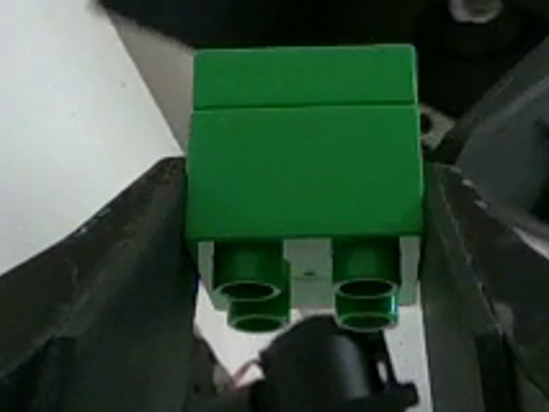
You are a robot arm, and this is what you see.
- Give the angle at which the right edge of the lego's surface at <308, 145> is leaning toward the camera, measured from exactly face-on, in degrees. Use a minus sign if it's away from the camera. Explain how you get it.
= Normal (right, down, forward): x=-0.07, y=-0.34, z=-0.94
Result: 3
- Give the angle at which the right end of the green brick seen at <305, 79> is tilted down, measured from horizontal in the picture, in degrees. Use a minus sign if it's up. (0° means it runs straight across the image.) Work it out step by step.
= Ends: right <415, 74>; left <193, 83>
Result: -2
